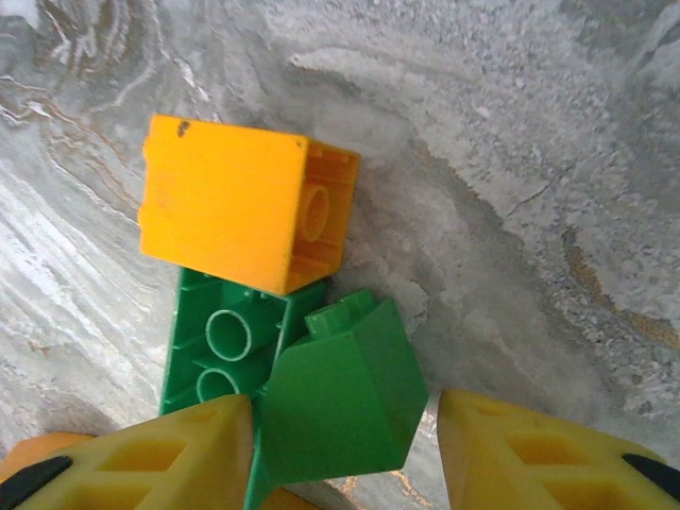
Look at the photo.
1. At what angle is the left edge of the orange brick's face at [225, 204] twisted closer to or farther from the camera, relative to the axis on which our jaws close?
20 degrees farther
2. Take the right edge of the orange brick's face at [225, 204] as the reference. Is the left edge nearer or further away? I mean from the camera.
Further away
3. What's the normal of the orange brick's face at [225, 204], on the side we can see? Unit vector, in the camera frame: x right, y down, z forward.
[-0.35, 0.12, -0.93]
